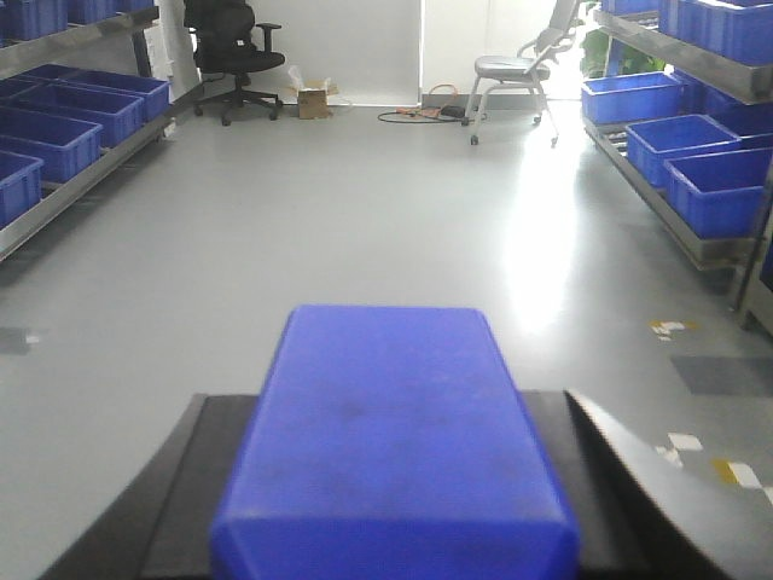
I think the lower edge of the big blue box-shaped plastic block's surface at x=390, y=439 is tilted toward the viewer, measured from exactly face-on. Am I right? yep
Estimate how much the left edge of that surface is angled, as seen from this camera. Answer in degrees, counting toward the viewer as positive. 1
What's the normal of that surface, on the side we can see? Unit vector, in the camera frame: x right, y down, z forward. [0.00, -0.90, -0.43]
